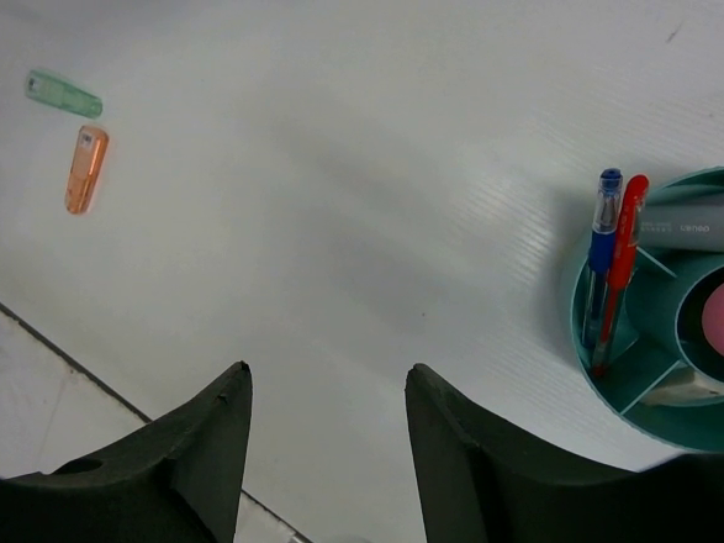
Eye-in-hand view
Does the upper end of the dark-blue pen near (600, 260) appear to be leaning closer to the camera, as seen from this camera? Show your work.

Ends: upper (612, 169); lower (587, 347)
Axis, lower to upper (right, down, forward): [-0.26, -0.67, -0.70]
Result: yes

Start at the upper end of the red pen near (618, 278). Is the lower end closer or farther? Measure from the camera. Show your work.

Ends: lower (598, 376); upper (639, 175)
Axis, upper to lower (right, down, forward): [0.23, 0.71, 0.67]
Result: farther

